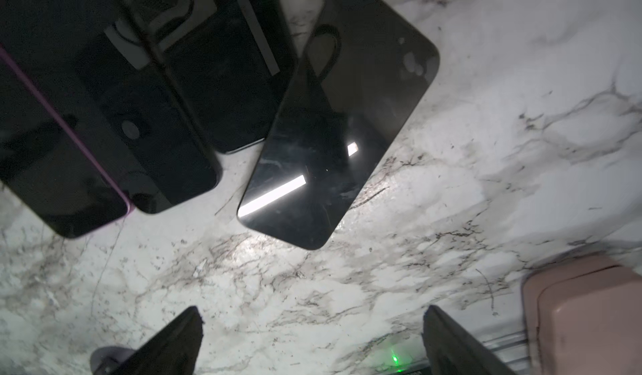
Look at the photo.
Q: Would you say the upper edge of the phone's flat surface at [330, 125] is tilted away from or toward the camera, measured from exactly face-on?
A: toward
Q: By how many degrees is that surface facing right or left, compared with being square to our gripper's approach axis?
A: 0 degrees
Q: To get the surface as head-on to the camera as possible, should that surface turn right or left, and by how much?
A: turn it 5 degrees left
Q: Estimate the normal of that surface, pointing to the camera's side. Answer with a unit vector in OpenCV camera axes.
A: [0.05, 0.41, -0.91]
